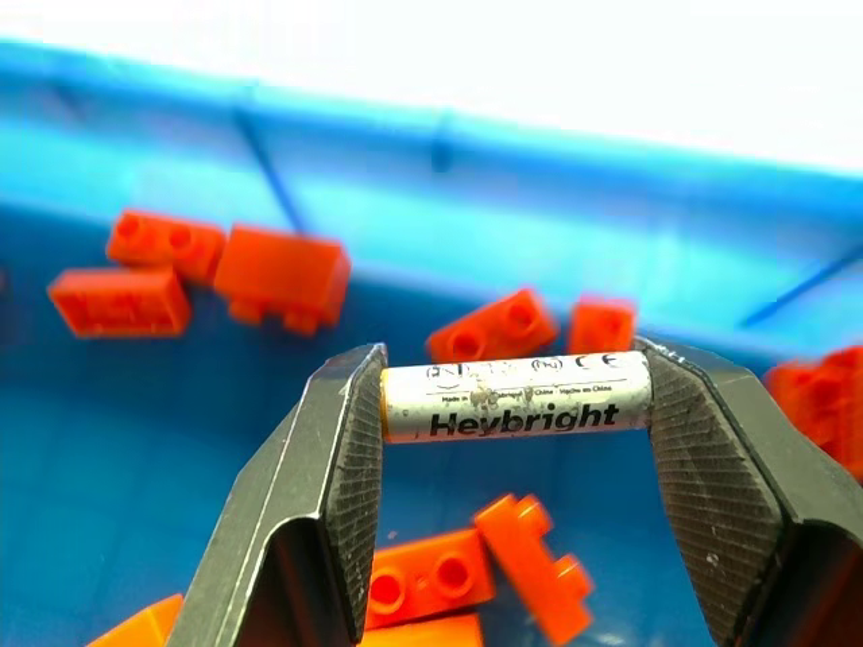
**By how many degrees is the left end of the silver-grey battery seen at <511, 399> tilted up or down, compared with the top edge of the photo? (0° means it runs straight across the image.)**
4 degrees down

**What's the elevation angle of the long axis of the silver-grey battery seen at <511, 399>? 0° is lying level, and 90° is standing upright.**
1 degree

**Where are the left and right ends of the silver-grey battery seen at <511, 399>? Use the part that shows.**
<381, 408> and <651, 390>

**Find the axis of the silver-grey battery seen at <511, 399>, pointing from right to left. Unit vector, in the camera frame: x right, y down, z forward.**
(-1.00, 0.07, 0.00)

